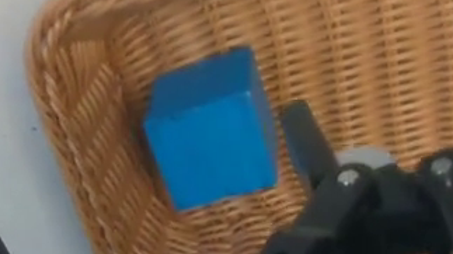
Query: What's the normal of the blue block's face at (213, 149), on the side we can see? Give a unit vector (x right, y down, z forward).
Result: (-0.02, 0.49, -0.87)
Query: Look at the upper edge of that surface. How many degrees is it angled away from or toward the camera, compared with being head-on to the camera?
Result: 31° toward
